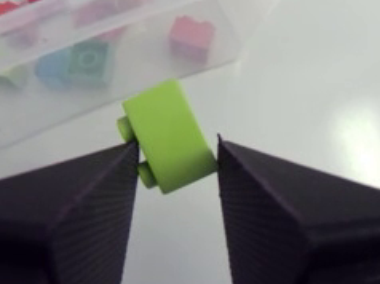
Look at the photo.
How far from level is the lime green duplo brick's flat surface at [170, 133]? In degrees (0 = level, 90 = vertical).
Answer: 17 degrees
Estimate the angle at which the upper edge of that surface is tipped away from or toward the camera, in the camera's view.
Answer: 5 degrees toward the camera
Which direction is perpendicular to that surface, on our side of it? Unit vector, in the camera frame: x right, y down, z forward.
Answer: x=0.05, y=0.11, z=-0.99
